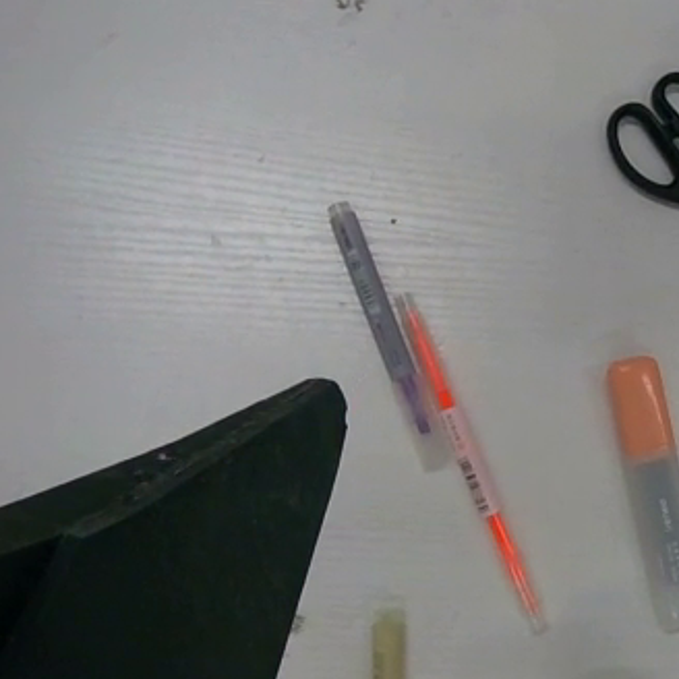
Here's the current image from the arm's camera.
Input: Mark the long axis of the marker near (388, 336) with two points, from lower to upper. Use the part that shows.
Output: (439, 467) and (336, 203)
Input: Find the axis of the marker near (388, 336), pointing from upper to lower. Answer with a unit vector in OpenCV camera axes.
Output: [0.35, 0.93, -0.14]
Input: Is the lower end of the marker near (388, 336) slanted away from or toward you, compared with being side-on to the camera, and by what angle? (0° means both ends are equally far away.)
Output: toward me by 7°
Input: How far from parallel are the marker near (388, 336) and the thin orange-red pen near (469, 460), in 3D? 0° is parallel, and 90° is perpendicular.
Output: 3°
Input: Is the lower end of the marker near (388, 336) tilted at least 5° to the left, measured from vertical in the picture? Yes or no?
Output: no
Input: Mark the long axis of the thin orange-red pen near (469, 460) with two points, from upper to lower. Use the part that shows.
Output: (400, 295) and (542, 630)
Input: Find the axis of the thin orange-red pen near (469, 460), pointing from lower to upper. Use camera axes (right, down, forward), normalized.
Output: [-0.36, -0.92, 0.18]
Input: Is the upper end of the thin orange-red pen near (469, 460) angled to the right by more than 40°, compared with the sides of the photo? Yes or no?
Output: no
